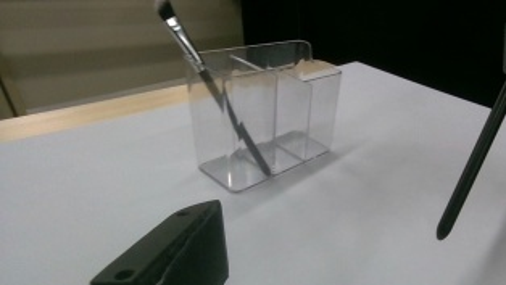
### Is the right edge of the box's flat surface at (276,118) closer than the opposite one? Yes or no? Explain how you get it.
Normal (right, down, forward): x=0.60, y=0.40, z=-0.69
Result: No.

